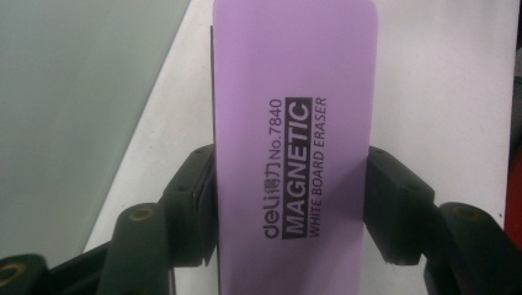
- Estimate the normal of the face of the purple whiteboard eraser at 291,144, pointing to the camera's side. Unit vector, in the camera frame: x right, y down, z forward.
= (0.14, 0.11, -0.98)
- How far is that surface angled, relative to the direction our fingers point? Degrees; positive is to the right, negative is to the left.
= 8
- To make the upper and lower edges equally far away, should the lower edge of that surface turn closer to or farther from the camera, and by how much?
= Turn it 6° closer to the camera.
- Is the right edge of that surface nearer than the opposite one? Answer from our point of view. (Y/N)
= N
